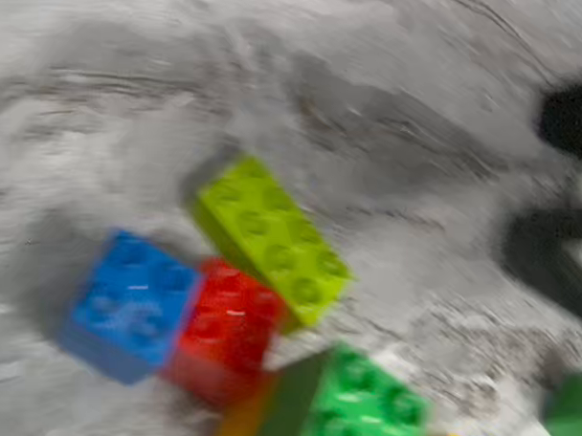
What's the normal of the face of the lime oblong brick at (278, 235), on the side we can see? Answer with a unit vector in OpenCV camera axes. (0.43, -0.37, -0.82)
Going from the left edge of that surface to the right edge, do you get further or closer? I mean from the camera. Further
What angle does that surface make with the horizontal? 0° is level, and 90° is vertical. 2°
